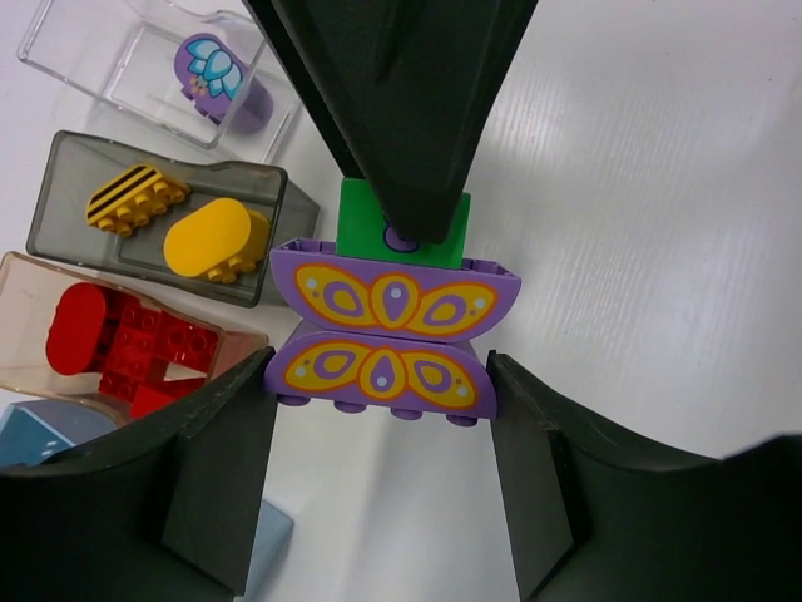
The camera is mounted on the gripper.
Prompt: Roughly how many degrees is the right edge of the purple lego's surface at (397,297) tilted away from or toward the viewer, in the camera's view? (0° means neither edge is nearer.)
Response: 1° away from the viewer

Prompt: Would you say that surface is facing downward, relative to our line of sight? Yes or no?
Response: yes

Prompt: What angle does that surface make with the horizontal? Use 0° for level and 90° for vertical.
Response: 23°

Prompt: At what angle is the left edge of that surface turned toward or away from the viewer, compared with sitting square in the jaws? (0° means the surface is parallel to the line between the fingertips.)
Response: 1° toward the viewer

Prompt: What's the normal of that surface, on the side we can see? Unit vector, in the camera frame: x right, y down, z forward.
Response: x=0.02, y=0.25, z=-0.97

